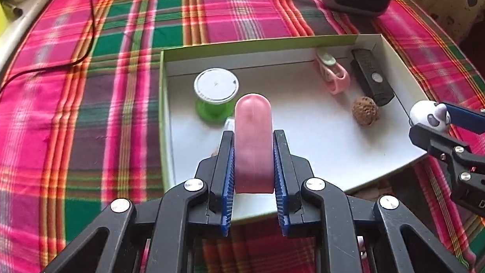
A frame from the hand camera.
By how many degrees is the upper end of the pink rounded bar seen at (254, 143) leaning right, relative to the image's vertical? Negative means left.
-2
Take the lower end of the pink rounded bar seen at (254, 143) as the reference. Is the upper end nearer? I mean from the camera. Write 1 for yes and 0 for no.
0
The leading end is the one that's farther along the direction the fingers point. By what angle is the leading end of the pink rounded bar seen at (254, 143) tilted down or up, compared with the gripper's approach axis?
up by 48 degrees
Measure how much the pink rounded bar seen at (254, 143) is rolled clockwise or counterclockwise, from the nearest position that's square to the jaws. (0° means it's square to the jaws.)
counterclockwise by 2 degrees
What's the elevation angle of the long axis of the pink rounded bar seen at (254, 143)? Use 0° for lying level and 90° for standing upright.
15 degrees
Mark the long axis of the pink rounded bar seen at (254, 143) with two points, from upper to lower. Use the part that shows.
(252, 93) and (255, 193)
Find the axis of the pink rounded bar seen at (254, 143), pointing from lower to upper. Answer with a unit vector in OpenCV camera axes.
[-0.02, -0.98, 0.22]
